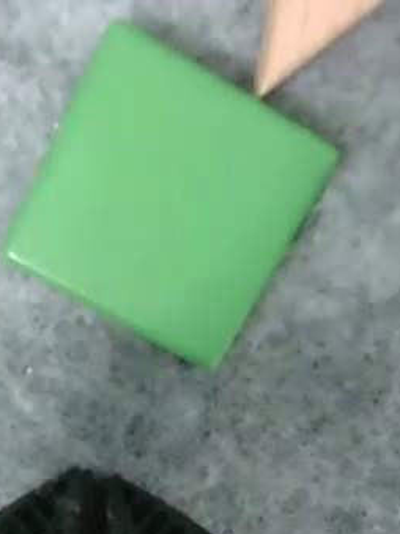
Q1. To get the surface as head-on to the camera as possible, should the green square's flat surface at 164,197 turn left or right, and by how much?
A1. Turn it left by 4°.

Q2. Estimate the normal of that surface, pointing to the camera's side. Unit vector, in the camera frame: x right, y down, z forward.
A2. x=0.12, y=0.12, z=-0.98

